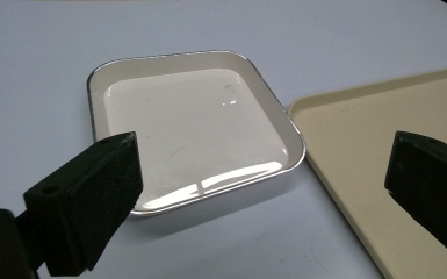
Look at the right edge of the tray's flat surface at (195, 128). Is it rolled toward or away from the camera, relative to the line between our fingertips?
away from the camera
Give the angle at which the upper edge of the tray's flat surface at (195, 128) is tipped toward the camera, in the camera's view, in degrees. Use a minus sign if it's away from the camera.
-39
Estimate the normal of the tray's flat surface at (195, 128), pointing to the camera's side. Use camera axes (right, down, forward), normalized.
x=0.12, y=-0.60, z=-0.79
